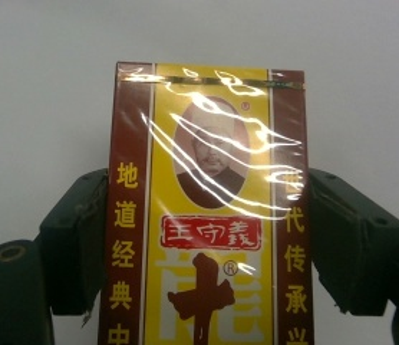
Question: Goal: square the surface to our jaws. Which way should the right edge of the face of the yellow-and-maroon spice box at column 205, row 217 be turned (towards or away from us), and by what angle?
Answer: 0 degrees

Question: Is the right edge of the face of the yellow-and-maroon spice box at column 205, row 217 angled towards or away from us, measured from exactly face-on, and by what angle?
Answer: away by 6 degrees

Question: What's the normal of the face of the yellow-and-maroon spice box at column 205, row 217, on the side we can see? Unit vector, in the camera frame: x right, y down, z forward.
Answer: [0.08, -0.19, -0.98]

